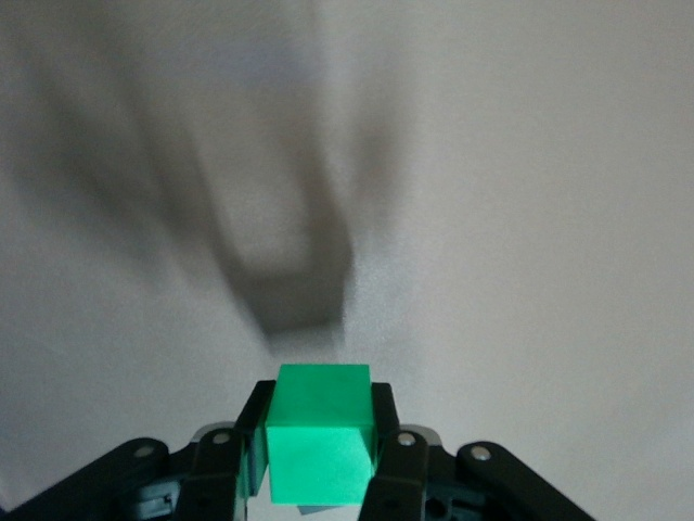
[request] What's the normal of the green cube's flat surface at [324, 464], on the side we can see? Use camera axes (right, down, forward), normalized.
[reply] x=0.01, y=0.24, z=-0.97
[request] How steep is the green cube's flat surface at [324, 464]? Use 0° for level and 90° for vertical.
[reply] 17 degrees
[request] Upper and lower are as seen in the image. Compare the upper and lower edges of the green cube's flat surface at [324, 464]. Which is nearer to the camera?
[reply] upper
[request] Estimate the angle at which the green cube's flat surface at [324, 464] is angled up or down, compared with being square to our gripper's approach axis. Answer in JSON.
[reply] {"direction": "down", "degrees": 9}
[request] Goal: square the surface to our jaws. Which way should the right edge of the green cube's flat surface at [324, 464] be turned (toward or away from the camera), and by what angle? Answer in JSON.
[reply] {"turn": "toward", "degrees": 1}
